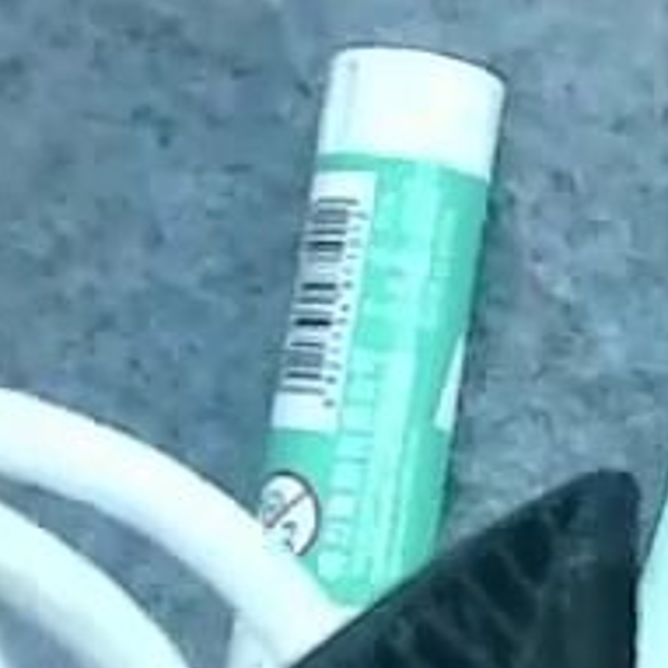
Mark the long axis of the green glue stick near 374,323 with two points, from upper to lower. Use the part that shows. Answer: 408,50 and 338,606
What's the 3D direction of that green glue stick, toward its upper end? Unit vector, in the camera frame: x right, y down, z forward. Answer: (0.11, -0.99, 0.12)
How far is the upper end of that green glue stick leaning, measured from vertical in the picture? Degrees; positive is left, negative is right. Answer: -7
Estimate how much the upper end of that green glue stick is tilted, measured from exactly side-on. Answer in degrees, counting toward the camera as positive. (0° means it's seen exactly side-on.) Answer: -8
